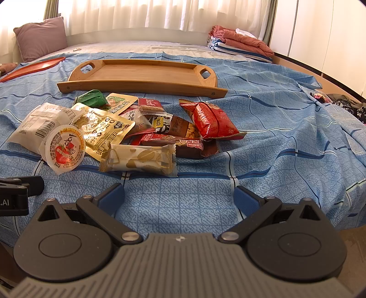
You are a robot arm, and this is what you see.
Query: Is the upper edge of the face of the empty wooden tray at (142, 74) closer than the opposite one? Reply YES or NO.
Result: NO
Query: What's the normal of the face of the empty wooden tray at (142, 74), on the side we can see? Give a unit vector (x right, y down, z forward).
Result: [0.15, -0.77, -0.62]
